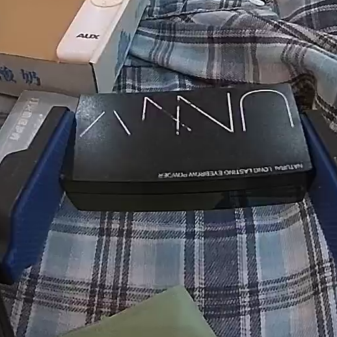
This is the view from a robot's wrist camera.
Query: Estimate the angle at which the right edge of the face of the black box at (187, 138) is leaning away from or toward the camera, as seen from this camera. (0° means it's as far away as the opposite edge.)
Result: 4 deg toward
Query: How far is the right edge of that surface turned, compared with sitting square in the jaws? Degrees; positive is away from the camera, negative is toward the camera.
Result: -4
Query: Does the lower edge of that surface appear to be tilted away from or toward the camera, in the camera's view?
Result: Toward
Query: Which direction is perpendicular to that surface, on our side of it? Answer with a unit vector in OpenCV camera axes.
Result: (-0.09, -0.46, -0.88)
